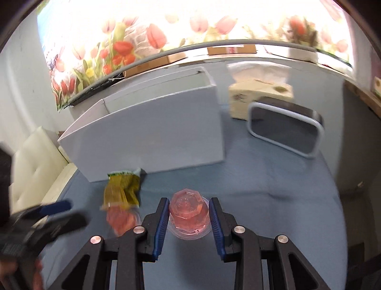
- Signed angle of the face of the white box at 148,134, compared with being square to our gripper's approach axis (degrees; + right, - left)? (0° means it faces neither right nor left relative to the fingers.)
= 0
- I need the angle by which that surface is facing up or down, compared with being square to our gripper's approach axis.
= down by 29°
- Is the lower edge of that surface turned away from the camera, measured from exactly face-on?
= yes
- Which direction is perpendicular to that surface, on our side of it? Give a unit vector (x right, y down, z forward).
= x=0.02, y=0.60, z=-0.80
